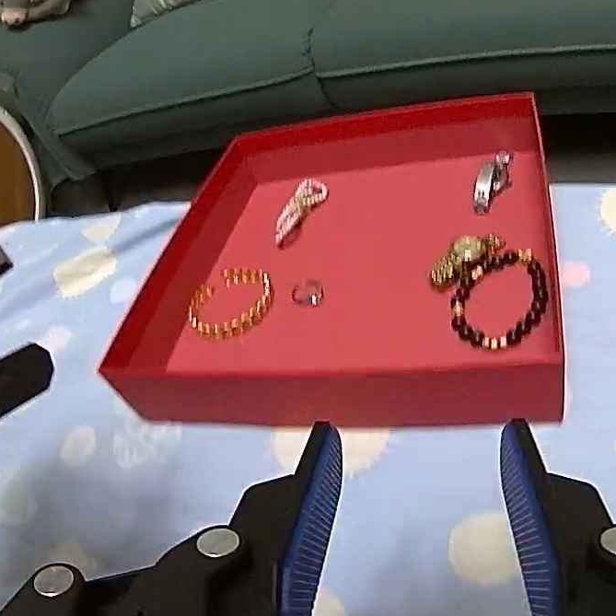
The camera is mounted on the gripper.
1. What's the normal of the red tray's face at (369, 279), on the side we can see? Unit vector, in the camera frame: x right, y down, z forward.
[-0.33, -0.67, -0.66]
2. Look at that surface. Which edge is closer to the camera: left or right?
Right
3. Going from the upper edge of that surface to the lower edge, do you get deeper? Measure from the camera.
No
